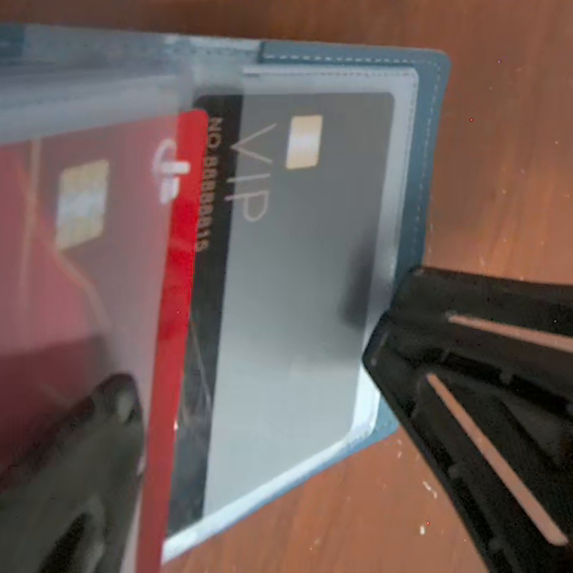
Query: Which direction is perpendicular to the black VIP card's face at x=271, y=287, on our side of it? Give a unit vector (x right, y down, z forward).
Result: [0.63, 0.34, -0.70]
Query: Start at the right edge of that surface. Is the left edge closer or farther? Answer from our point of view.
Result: Closer.
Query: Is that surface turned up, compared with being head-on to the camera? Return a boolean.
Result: False
